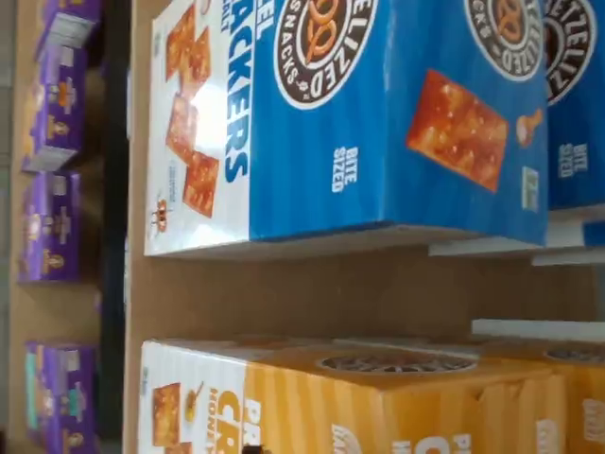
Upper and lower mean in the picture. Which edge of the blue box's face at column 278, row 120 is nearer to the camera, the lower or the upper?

The lower edge.

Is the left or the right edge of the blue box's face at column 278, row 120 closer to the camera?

The right edge.

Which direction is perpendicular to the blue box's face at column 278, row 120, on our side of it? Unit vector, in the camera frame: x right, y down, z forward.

x=-0.82, y=-0.11, z=-0.55

